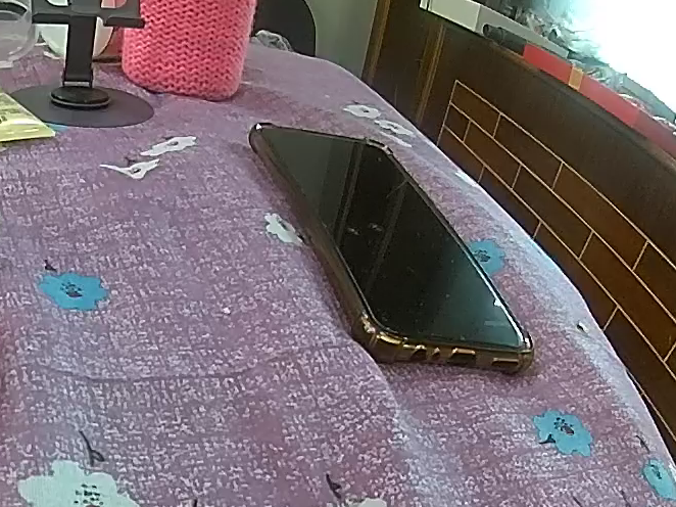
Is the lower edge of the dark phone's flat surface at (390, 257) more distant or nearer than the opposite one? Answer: nearer
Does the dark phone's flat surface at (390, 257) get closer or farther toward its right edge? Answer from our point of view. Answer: farther
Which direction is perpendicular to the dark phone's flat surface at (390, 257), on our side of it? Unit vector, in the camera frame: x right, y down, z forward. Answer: [0.29, -0.80, -0.52]
